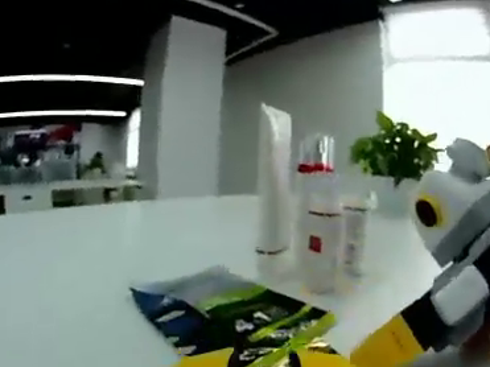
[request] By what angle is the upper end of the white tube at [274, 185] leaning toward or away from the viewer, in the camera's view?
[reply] 2 degrees toward the viewer
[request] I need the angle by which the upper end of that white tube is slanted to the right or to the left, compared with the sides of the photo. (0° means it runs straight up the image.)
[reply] 1 degree to the right
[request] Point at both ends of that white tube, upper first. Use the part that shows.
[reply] [275, 105] and [273, 266]
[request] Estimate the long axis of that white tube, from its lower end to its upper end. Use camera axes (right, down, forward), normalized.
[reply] [0.00, -1.00, -0.03]
